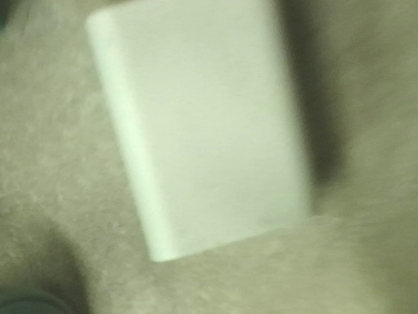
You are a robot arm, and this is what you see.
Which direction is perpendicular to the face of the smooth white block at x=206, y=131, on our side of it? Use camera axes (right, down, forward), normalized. (0.11, 0.05, -0.99)
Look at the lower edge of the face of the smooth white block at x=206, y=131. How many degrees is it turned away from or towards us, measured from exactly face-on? 1 deg away
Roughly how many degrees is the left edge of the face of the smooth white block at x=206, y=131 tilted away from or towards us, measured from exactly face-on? 6 deg towards
